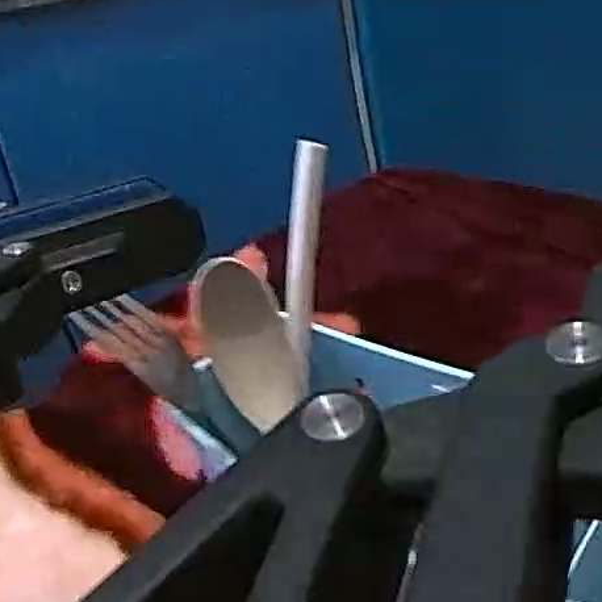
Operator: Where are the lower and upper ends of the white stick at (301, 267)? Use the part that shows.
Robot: (299, 394) and (311, 141)
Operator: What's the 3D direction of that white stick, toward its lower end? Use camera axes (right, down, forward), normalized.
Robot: x=-0.08, y=0.99, z=0.08
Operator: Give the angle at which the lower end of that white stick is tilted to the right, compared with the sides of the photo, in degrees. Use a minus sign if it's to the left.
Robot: -3
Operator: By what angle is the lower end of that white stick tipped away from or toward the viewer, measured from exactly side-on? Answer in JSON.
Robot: {"direction": "away", "degrees": 2}
